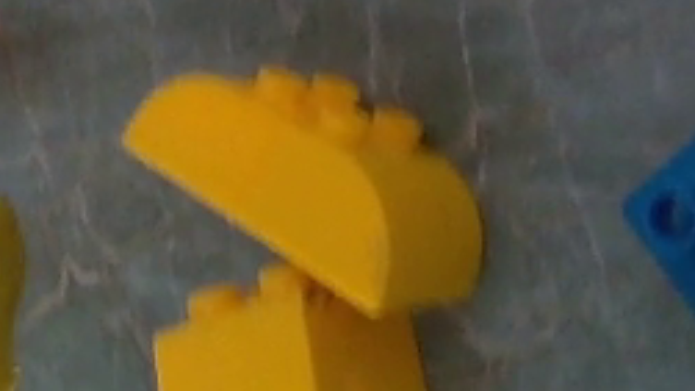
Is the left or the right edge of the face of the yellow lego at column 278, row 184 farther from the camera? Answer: left
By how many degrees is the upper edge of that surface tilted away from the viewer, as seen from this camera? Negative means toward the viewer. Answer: 3
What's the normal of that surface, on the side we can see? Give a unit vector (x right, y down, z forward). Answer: (-0.57, -0.02, -0.82)
